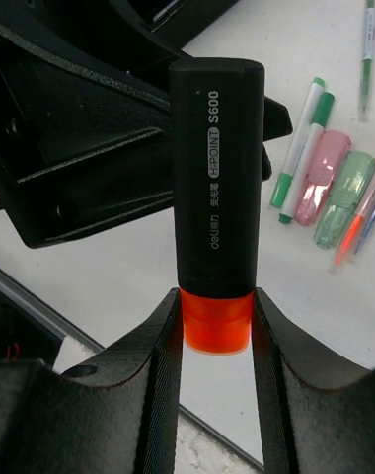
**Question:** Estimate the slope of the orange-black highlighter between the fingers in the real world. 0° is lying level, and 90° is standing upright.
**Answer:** 30 degrees

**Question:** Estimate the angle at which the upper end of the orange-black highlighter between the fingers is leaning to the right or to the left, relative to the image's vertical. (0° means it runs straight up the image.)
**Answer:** 0 degrees

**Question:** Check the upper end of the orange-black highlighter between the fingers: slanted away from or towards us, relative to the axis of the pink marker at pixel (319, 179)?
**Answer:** towards

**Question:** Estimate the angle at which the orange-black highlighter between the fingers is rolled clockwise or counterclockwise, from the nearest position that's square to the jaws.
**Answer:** 0 degrees

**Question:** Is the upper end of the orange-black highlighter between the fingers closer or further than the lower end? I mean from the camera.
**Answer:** closer

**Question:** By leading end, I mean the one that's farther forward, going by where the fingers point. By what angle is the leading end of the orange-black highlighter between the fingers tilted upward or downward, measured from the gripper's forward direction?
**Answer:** up by 66 degrees

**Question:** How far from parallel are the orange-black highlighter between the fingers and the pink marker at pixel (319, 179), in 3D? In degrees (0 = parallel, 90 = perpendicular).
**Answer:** 29 degrees

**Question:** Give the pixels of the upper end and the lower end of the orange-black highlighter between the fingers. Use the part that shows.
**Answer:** (217, 58) and (217, 354)

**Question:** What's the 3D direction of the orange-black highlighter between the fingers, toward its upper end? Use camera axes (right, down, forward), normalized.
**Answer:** (-0.03, -0.91, -0.42)

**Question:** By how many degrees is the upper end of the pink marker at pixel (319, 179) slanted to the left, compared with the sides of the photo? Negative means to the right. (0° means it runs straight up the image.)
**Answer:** -21

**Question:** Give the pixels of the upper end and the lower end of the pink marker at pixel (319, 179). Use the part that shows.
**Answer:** (337, 131) and (301, 224)

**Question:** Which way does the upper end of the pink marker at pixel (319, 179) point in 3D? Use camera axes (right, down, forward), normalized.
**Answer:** (0.34, -0.93, -0.10)

